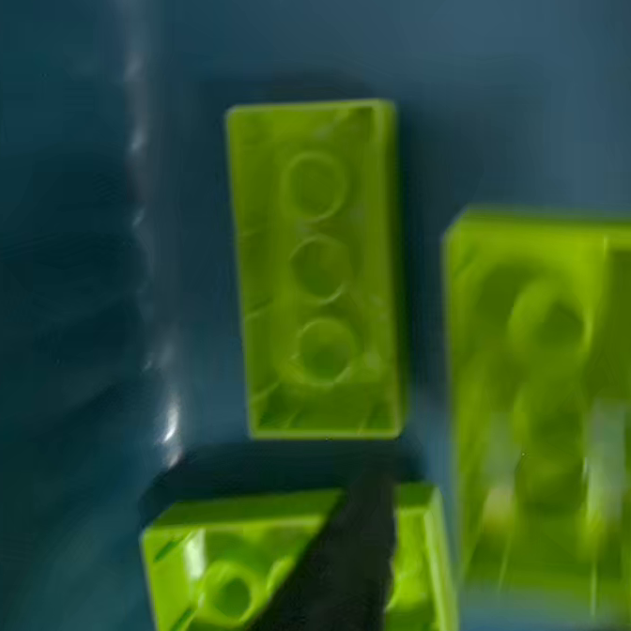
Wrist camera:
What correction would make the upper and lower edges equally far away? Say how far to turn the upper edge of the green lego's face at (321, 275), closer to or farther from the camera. turn it 16° farther from the camera
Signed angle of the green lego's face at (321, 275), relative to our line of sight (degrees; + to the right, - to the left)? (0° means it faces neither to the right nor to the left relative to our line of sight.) -22
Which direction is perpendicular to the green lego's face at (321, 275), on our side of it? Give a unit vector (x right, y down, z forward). [-0.36, 0.31, -0.88]
